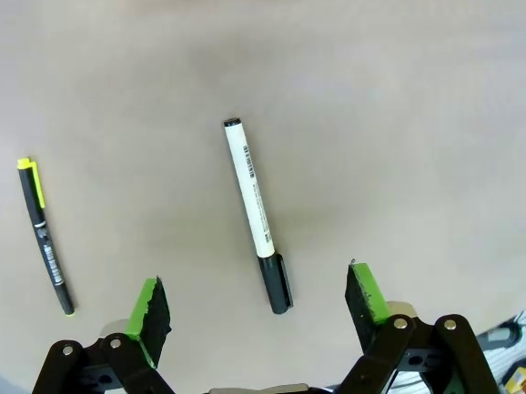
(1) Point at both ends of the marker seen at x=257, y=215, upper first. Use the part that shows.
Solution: x=230, y=118 and x=283, y=313
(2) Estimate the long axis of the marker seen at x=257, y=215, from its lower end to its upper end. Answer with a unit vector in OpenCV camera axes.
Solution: (-0.24, -0.92, -0.31)
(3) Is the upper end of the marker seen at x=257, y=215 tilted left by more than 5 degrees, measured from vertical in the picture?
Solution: yes
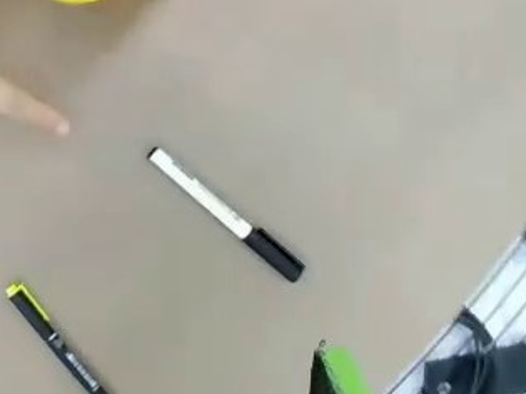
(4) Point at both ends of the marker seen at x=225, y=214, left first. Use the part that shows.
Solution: x=149, y=152 and x=300, y=276
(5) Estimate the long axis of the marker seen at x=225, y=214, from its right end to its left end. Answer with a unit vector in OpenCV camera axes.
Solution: (-0.77, -0.63, -0.13)
